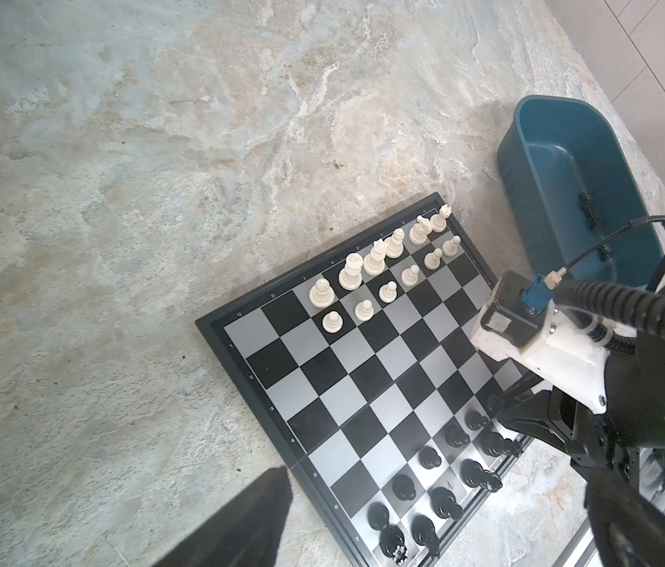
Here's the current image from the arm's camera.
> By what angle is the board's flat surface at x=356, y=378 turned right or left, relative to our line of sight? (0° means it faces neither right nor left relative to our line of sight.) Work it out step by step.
Normal (right, down, forward): (0.06, -0.34, -0.94)
Result: Right by 7 deg.
